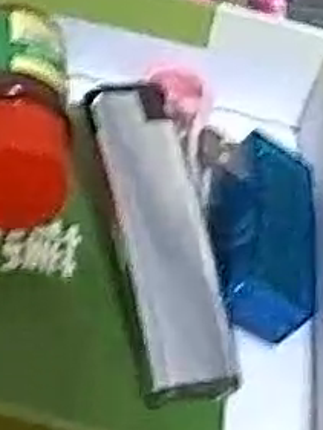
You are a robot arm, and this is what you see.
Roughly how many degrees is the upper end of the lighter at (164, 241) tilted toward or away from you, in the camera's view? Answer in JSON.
{"direction": "away", "degrees": 22}
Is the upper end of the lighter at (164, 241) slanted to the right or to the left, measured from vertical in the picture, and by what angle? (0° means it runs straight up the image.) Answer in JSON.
{"direction": "left", "degrees": 13}
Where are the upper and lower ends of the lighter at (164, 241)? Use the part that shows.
(120, 80) and (197, 403)
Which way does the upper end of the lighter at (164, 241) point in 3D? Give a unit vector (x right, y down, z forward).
x=-0.24, y=-0.89, z=0.39
